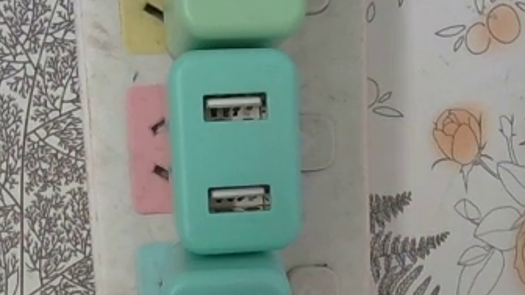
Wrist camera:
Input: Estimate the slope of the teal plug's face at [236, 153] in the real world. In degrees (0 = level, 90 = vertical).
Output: 5 deg
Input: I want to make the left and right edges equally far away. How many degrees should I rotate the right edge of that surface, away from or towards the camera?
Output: Turn it towards the camera by 2 deg
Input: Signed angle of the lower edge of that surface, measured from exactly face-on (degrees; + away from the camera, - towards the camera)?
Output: 0
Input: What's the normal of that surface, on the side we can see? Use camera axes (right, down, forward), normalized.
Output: [0.08, -0.02, -1.00]
